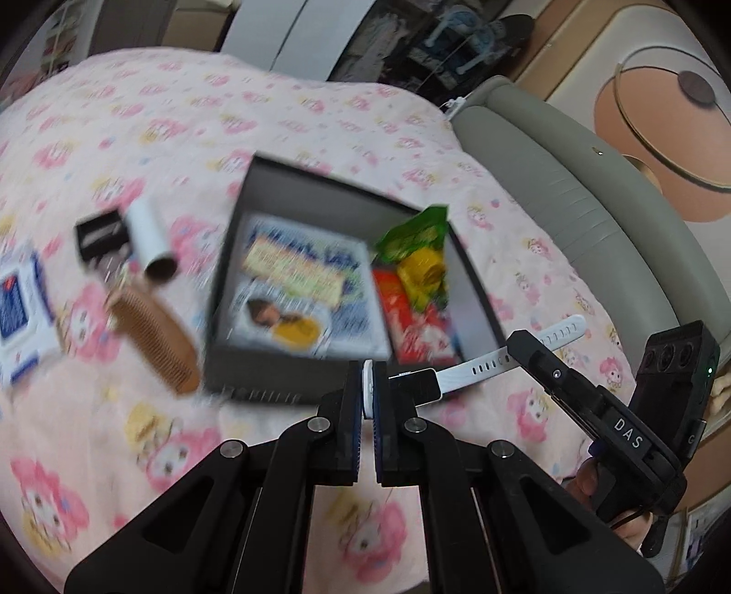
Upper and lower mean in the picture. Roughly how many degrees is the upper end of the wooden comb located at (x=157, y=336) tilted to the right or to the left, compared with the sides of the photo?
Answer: Left by 35°.
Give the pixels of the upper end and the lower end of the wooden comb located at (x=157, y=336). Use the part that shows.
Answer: (x=122, y=281) and (x=197, y=388)
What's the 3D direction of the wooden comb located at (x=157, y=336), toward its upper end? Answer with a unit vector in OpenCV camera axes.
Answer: [-0.64, -0.76, -0.14]
